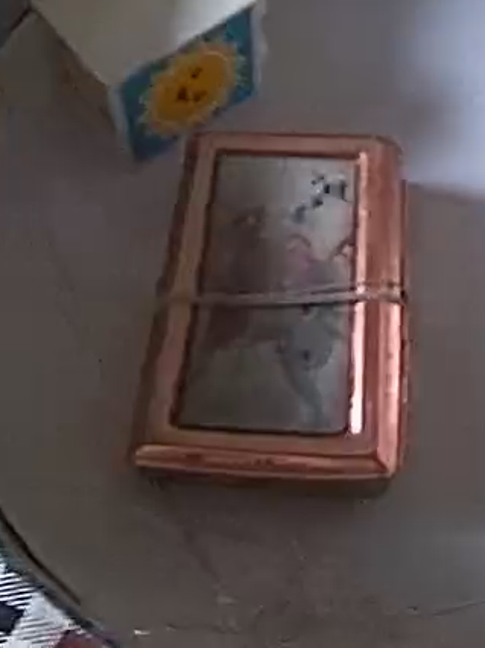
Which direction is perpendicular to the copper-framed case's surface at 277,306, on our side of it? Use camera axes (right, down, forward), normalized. x=-0.05, y=-0.44, z=-0.89
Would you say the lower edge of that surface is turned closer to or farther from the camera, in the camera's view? Closer.
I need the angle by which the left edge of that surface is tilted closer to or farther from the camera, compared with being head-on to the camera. 1° farther.
